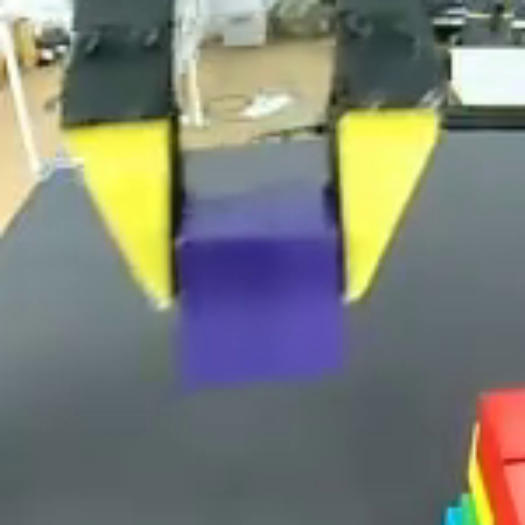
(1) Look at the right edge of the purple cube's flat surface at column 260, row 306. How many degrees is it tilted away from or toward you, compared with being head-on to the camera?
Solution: 1 deg toward me.
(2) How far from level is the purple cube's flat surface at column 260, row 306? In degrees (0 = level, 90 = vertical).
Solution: 72 deg.
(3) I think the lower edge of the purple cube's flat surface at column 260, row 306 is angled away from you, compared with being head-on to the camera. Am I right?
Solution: Yes.
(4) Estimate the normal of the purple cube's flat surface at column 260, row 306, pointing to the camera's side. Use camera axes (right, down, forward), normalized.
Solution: [-0.02, 0.21, -0.98]
